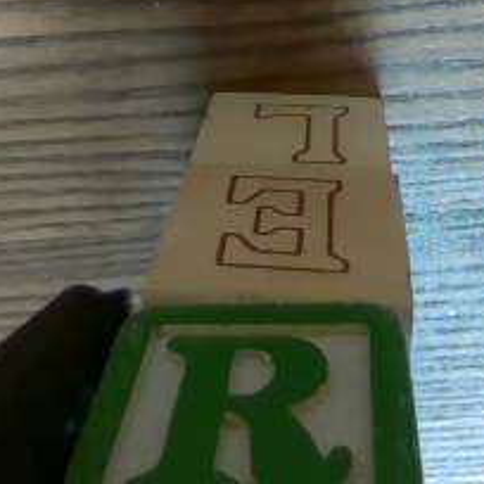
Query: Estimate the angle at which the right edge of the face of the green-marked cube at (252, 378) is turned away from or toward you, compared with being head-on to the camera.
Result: Toward by 5°.
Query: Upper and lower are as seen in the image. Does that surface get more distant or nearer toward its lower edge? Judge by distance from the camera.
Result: Nearer.
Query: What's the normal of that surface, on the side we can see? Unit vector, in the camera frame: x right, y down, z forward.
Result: x=-0.07, y=-0.78, z=-0.62
